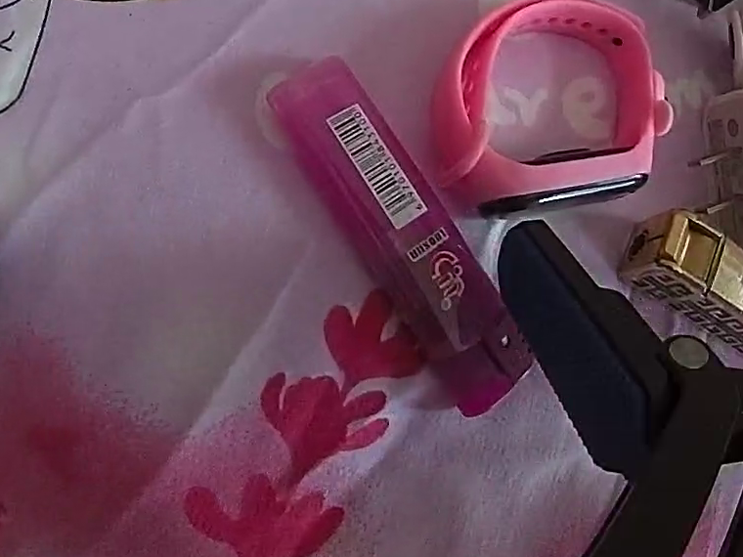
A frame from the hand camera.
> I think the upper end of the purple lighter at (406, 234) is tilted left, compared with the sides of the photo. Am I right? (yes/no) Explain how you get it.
Ends: upper (299, 71); lower (509, 396)
Result: Yes.
